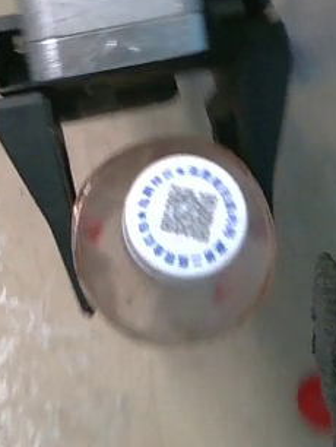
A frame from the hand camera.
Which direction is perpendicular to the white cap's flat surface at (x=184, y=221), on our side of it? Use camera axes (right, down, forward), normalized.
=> [0.07, -0.12, -0.99]
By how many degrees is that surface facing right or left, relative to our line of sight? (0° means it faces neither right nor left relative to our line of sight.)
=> Right by 5°.
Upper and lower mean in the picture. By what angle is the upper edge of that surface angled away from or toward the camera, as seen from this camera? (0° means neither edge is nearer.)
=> Away from the camera by 7°.
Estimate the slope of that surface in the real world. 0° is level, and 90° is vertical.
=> 9°.
